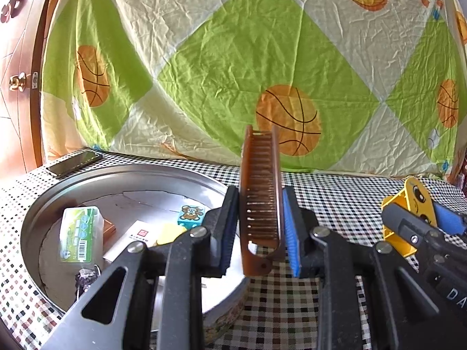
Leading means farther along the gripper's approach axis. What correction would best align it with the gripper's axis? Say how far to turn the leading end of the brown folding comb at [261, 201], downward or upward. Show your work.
Ends: upper [262, 125]; lower [260, 276]
Axis, lower to upper (right, down, forward): [0.08, -0.91, 0.41]
Fingers: [0.11, -0.42, 0.90]
Result: turn it 40 degrees down
